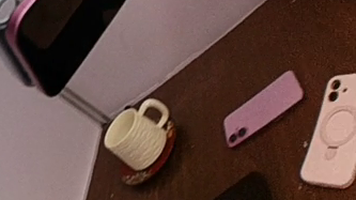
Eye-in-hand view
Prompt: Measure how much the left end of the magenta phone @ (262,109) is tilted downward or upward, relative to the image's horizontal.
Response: Down by 35°

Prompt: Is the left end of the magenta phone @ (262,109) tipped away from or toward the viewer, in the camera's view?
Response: Away

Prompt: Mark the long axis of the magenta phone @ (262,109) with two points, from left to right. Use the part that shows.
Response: (223,136) and (300,81)

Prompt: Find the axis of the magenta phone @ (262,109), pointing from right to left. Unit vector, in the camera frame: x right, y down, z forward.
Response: x=-0.75, y=0.54, z=0.39

